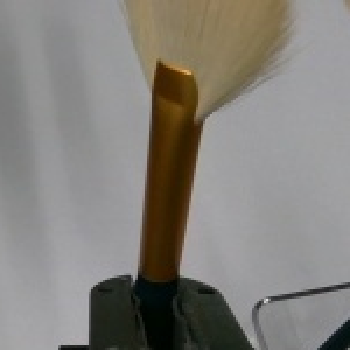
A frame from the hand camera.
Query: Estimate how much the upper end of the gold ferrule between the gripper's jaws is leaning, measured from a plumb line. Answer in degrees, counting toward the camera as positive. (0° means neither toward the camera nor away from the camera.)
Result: -26
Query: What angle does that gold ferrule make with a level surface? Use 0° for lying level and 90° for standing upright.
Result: 64°
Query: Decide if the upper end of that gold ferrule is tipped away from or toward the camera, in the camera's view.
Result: Toward
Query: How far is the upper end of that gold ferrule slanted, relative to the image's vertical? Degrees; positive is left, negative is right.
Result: -7
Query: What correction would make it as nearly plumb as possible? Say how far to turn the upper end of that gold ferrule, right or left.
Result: Turn it right by 6°
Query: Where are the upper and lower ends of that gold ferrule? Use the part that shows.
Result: column 185, row 62 and column 158, row 281
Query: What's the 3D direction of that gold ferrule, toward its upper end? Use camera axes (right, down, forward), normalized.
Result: x=0.10, y=-0.88, z=-0.46
